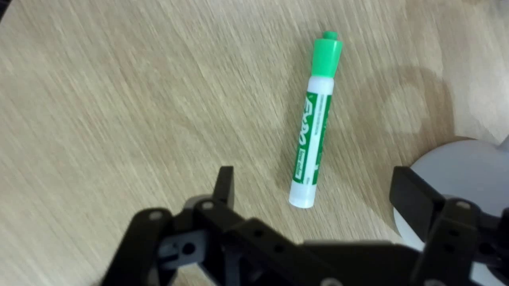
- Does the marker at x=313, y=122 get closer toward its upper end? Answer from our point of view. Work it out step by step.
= Ends: upper x=329, y=31; lower x=299, y=207
Axis, lower to upper (right, down, forward): [0.12, -0.97, -0.23]
Result: yes
